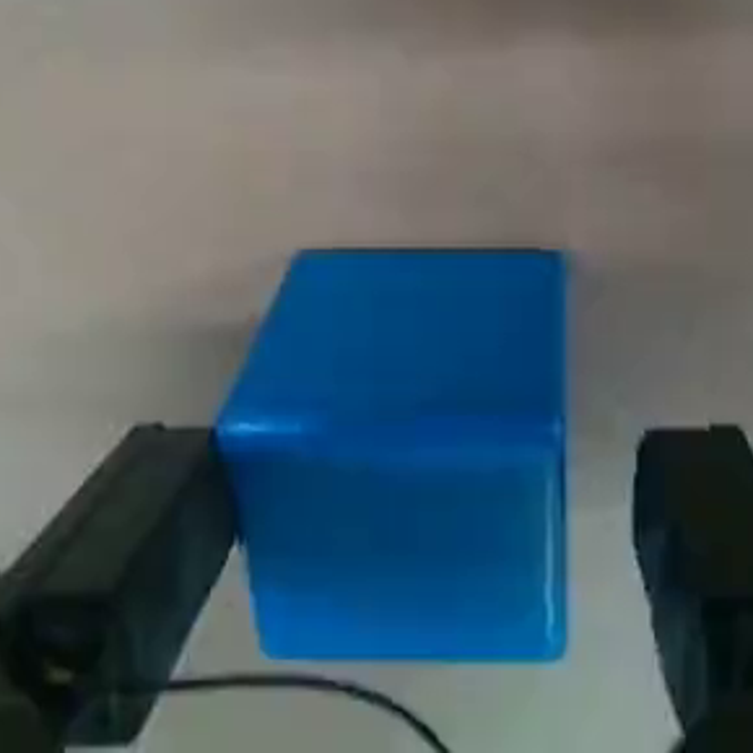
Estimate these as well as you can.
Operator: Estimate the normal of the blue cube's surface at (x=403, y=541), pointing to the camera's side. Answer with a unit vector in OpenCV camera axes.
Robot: [-0.17, 0.59, -0.79]
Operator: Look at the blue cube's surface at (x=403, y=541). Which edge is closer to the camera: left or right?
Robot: right
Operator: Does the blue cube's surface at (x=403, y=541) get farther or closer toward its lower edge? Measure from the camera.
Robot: farther
